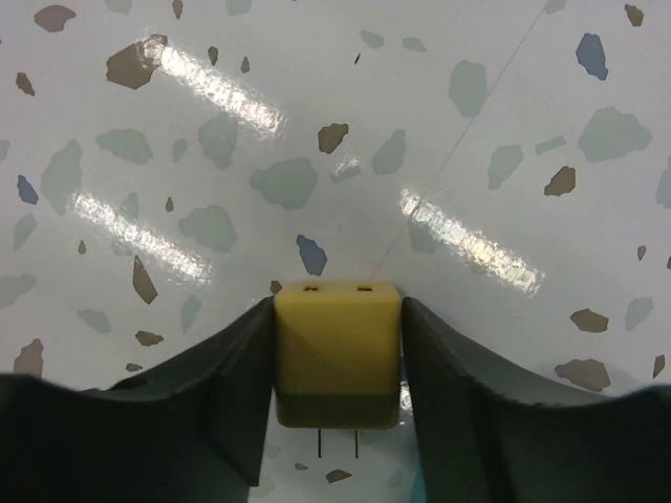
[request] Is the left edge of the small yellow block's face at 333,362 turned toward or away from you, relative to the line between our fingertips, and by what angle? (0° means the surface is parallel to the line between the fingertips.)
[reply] away by 1 degree
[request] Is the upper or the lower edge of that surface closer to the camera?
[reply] upper
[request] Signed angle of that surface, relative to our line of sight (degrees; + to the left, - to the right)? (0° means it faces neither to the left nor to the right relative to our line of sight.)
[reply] 3
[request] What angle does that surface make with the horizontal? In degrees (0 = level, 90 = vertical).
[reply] 3 degrees
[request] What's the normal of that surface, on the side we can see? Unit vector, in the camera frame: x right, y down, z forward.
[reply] (-0.04, 0.08, -1.00)
